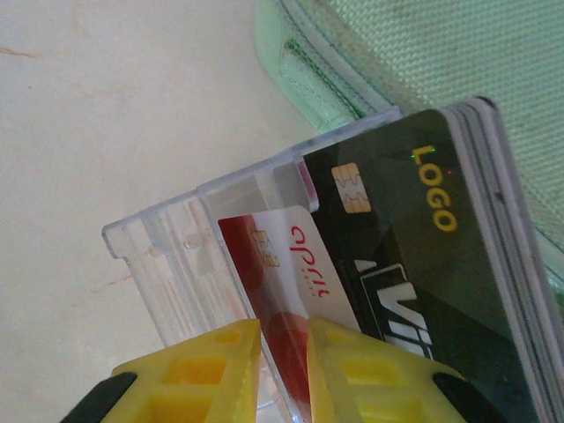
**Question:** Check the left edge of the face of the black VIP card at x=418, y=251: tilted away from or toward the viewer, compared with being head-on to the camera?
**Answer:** away from the viewer

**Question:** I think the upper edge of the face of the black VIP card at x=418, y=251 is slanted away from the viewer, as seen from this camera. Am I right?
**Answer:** no

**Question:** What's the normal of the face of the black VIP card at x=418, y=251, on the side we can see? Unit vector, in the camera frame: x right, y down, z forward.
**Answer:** x=-0.75, y=0.36, z=-0.56

